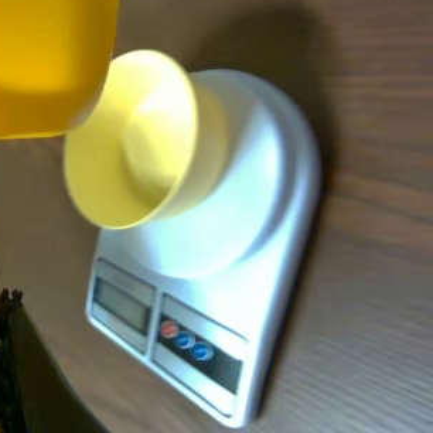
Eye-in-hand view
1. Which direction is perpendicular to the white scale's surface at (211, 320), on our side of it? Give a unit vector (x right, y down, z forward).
[-0.59, 0.01, -0.80]
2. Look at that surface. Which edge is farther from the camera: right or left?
left
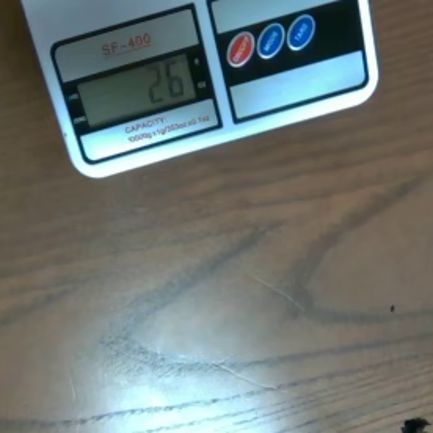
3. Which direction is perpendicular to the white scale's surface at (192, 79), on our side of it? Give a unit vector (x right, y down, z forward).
[0.17, 0.14, -0.97]
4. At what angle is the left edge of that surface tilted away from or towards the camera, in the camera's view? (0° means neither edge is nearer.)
7 degrees towards
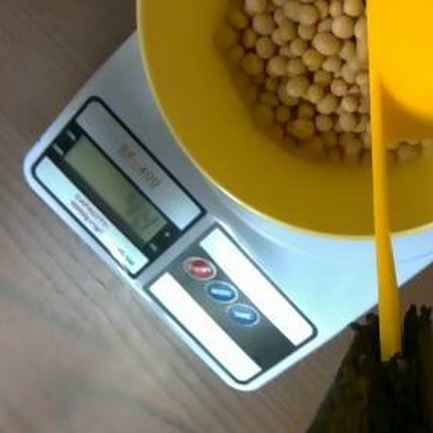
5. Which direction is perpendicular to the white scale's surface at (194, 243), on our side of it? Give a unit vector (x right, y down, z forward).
[-0.43, 0.36, -0.83]
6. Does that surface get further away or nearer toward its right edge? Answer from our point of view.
nearer
